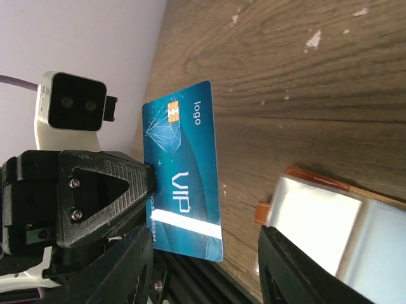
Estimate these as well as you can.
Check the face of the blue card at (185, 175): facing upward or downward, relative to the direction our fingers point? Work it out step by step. Normal (right, down, forward): [-0.63, -0.02, -0.78]
Fingers: [0.01, -0.42, 0.91]
Result: up
